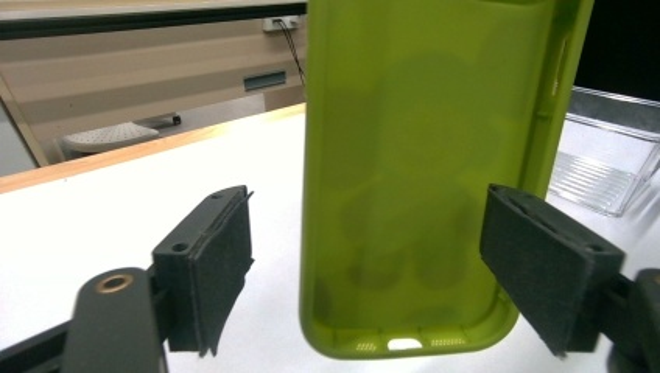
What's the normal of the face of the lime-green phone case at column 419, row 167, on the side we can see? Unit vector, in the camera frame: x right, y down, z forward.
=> (0.12, 0.24, -0.96)
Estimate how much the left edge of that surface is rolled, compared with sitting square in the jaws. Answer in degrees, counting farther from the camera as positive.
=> -7
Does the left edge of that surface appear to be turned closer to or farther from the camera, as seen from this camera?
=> closer
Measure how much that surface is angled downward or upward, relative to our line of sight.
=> down by 11 degrees
